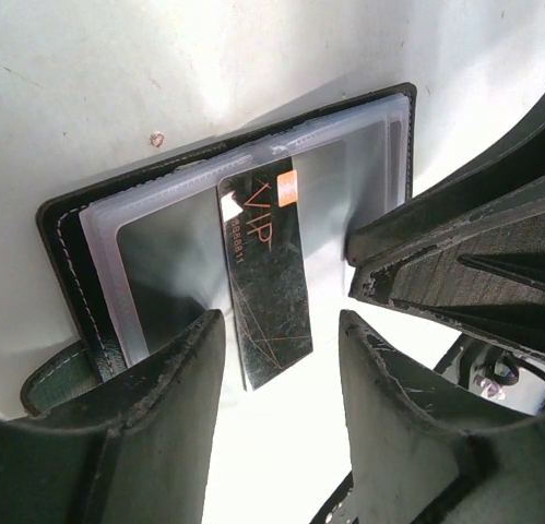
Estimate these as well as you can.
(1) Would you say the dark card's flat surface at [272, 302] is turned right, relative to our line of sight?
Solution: Yes
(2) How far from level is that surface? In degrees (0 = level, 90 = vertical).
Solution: 5°
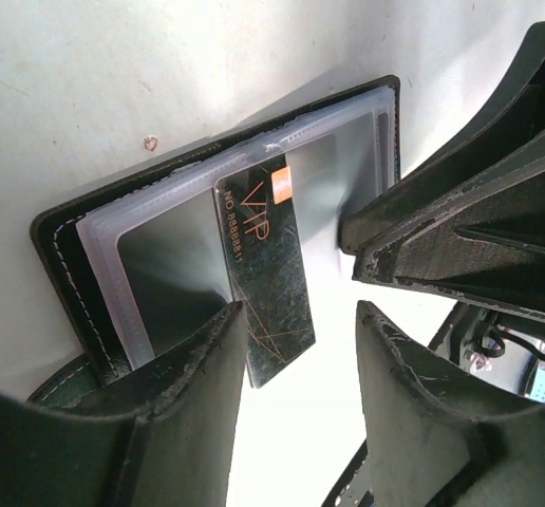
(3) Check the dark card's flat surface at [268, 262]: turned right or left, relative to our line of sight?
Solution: Right
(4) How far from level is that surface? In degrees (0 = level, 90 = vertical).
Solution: 0°
